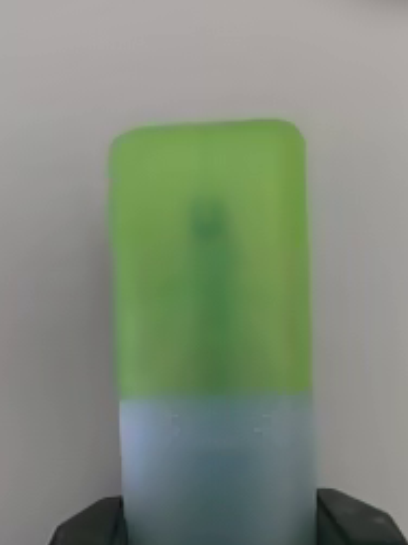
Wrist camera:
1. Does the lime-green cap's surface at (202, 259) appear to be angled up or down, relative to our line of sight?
Up
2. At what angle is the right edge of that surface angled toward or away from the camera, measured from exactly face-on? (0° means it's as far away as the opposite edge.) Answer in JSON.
{"direction": "toward", "degrees": 3}
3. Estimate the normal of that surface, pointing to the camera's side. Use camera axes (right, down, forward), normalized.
(-0.04, -0.20, -0.98)
